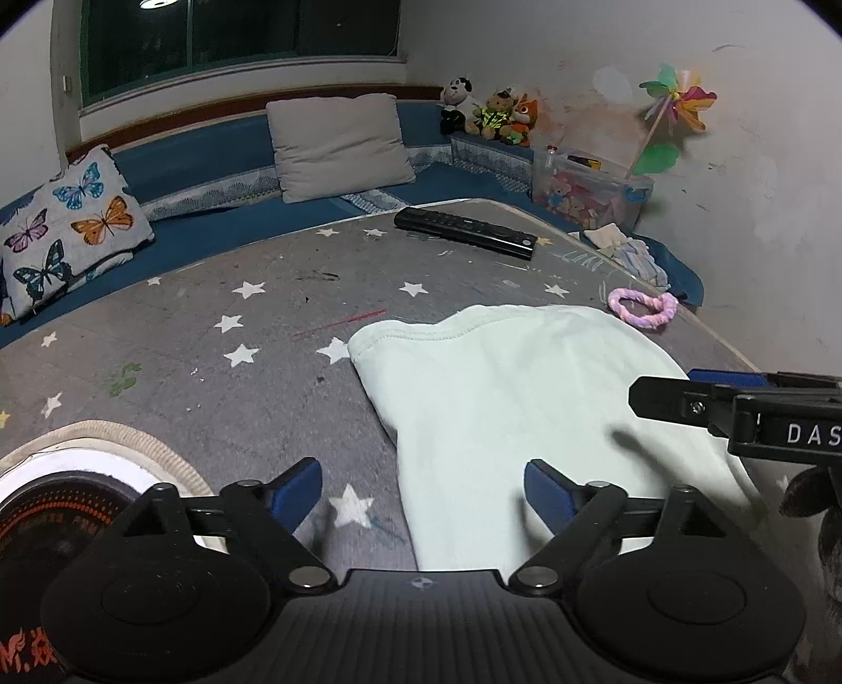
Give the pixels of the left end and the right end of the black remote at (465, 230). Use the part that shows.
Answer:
(395, 213) and (534, 249)
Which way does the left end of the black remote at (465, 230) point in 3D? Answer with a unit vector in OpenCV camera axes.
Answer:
(-0.90, -0.32, 0.30)
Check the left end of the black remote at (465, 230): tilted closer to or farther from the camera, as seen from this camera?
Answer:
farther from the camera
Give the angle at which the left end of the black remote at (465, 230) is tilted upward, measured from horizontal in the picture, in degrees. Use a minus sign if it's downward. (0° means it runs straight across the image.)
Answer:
14
